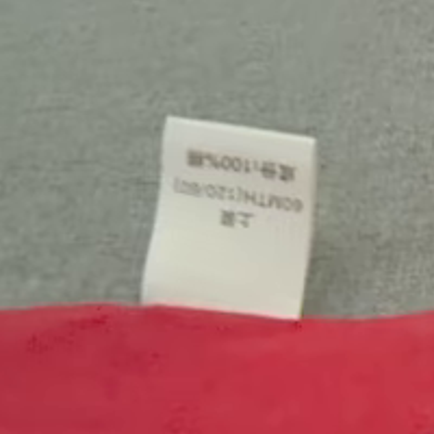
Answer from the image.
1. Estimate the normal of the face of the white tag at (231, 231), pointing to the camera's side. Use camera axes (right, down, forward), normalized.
(-0.08, 0.02, -1.00)
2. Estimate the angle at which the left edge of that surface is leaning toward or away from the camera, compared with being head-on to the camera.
Away by 4 degrees
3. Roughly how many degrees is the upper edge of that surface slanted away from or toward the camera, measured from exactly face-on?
Toward by 2 degrees
